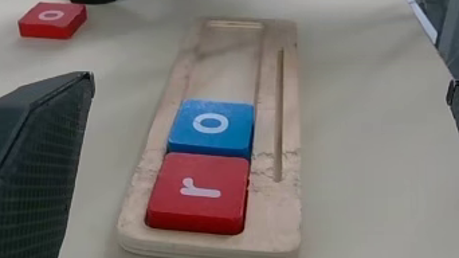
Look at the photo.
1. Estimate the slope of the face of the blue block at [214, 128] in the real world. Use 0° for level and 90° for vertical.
1 deg
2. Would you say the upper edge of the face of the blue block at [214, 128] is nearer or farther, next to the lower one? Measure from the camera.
farther
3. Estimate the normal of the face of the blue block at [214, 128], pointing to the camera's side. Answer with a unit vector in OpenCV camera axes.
x=0.00, y=-0.79, z=-0.61
